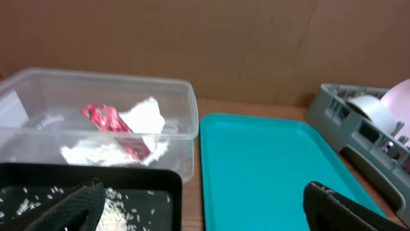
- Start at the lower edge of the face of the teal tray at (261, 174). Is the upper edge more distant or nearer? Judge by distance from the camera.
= more distant
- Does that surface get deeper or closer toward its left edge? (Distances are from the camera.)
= closer
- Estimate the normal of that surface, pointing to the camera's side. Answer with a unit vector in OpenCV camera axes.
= (0.14, -0.83, -0.55)
